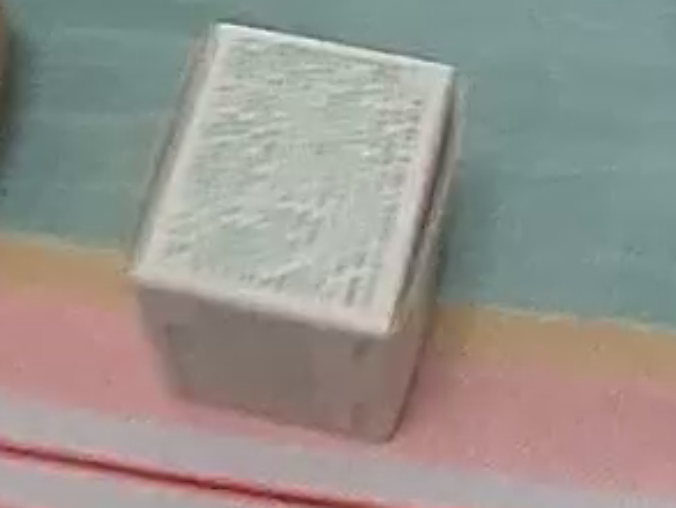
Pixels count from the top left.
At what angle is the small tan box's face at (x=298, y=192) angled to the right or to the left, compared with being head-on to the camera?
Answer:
Left by 4°
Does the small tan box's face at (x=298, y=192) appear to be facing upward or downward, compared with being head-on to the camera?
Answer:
Up
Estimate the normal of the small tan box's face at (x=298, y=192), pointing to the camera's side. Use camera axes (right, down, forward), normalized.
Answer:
x=-0.03, y=-0.43, z=-0.90
